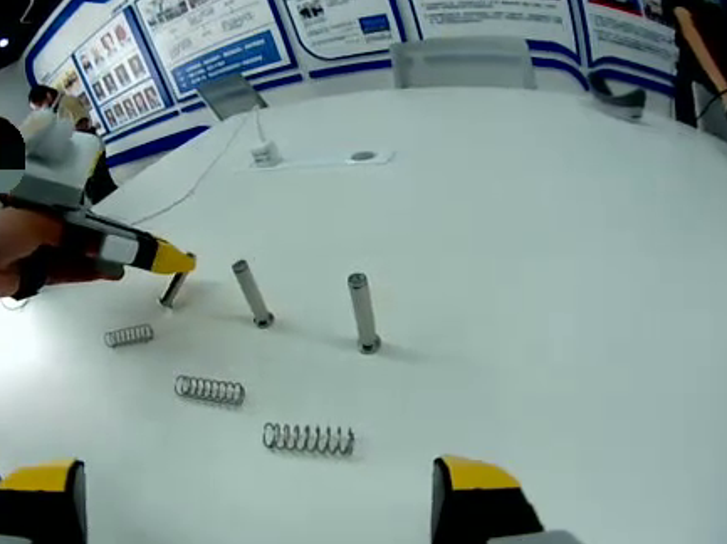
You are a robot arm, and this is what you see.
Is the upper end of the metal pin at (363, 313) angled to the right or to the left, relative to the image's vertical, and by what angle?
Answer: 10 degrees left
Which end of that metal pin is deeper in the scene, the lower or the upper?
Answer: lower
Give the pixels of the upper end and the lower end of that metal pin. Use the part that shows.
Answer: (356, 273) and (370, 353)
